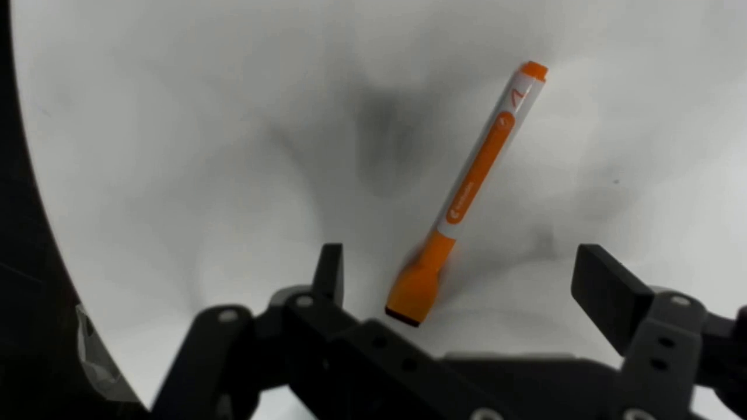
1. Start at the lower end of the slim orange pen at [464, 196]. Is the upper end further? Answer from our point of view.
No.
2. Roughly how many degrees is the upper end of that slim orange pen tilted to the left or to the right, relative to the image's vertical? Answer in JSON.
{"direction": "right", "degrees": 28}
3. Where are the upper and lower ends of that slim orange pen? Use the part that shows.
[535, 62] and [398, 320]
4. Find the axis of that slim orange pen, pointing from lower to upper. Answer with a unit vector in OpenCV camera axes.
x=0.42, y=-0.87, z=-0.25
